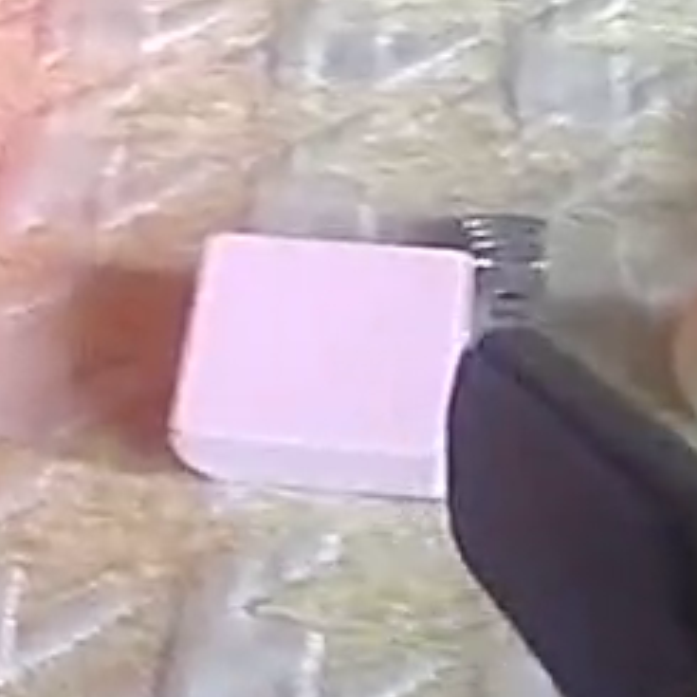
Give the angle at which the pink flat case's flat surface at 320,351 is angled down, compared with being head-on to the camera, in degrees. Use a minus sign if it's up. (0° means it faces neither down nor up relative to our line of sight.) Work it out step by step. Normal (right, down, forward): (0.03, -0.64, -0.76)
Result: -40
